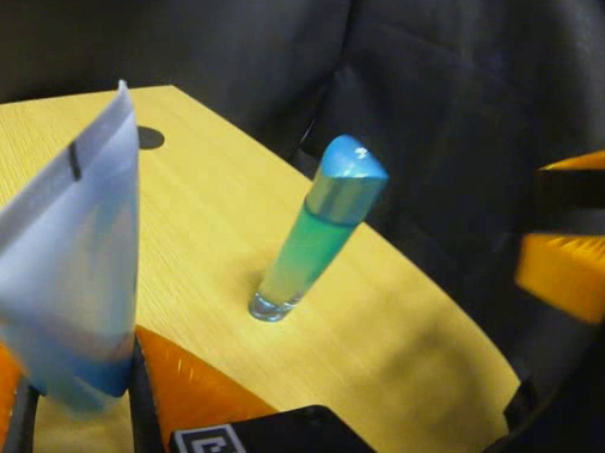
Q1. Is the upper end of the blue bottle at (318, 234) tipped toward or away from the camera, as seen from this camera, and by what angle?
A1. 43 deg toward the camera

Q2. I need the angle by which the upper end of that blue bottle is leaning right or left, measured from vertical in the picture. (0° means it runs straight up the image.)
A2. 31 deg right

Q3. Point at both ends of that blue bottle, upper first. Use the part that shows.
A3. (366, 143) and (259, 319)

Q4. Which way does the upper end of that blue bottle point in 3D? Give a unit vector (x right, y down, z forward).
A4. x=0.34, y=-0.69, z=-0.63

